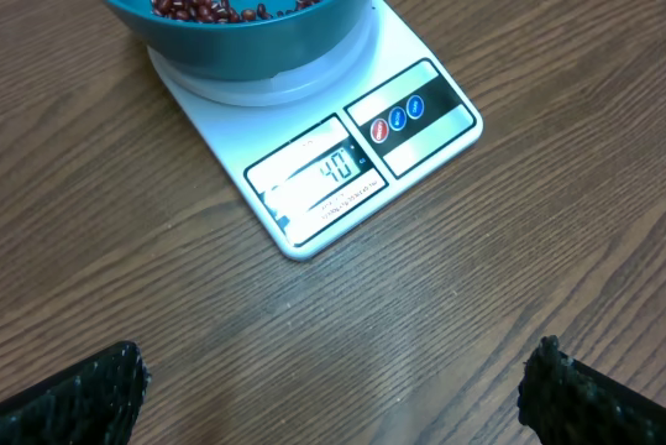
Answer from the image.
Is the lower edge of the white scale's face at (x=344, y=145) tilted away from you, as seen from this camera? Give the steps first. Normal (right, down, forward): (0.05, -0.21, -0.98)
Result: no
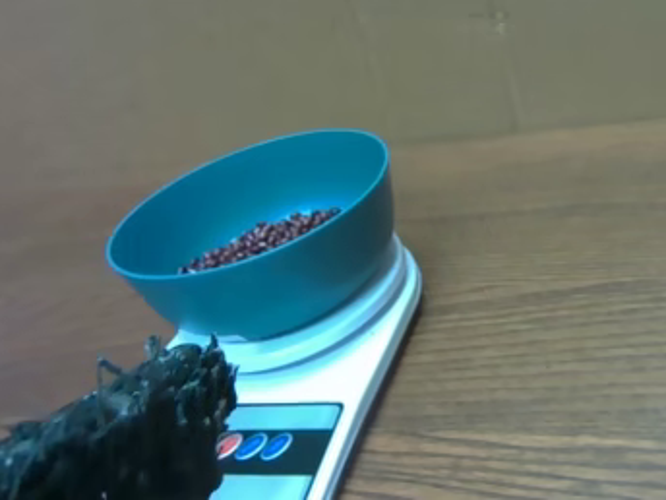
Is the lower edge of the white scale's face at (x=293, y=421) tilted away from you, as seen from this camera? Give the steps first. Normal (right, down, forward): (-0.34, -0.76, -0.56)
Result: no
